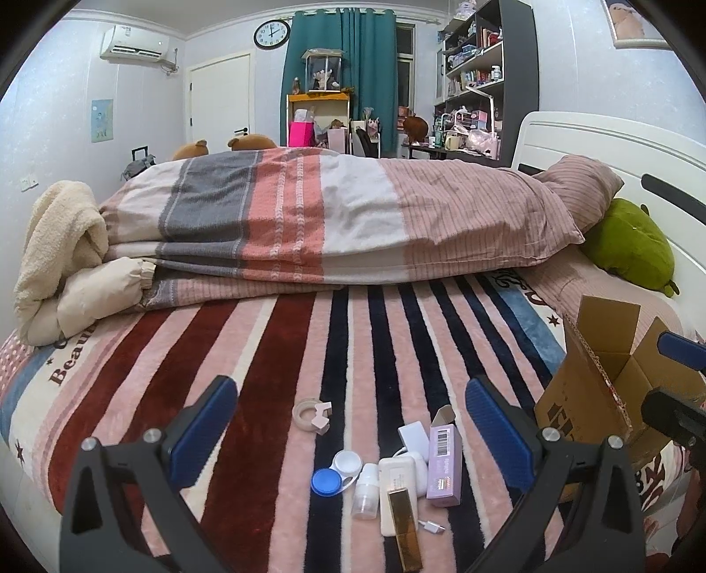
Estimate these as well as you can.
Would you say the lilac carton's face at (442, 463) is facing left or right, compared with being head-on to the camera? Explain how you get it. Normal (right, down, forward): (-0.39, -0.85, -0.36)
Result: Left.
